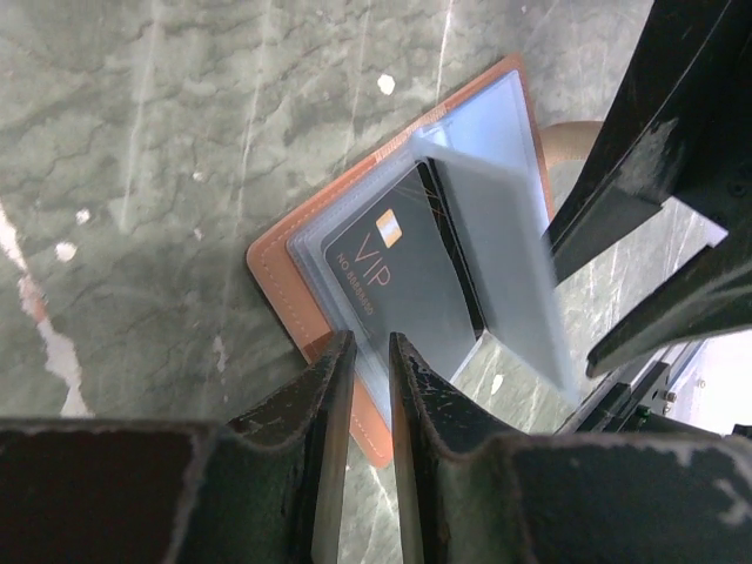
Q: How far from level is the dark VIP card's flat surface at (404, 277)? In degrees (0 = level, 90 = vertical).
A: 3 deg
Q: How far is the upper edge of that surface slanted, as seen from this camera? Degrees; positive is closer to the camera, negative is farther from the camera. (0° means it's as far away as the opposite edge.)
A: 8
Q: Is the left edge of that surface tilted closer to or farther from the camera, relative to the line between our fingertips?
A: closer
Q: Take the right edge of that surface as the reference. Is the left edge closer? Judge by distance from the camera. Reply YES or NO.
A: YES
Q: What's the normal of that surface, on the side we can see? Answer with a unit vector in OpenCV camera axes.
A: (0.65, 0.11, -0.75)
